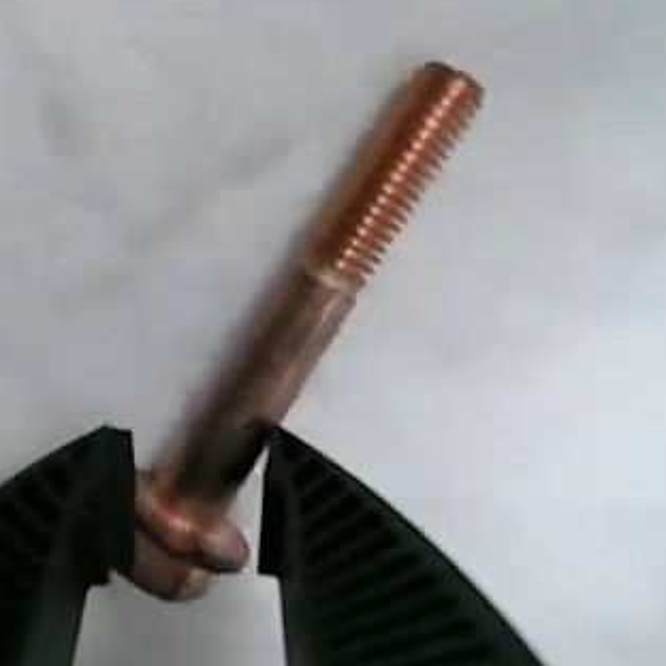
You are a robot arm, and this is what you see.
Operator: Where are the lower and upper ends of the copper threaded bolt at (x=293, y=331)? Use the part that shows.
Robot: (x=138, y=585) and (x=455, y=69)
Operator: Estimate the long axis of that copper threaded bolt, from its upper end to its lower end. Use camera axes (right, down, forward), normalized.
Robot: (-0.52, 0.84, 0.16)
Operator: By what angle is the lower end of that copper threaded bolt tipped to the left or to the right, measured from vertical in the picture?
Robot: 32 degrees to the left
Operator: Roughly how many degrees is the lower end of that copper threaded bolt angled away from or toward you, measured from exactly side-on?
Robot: 11 degrees away from me
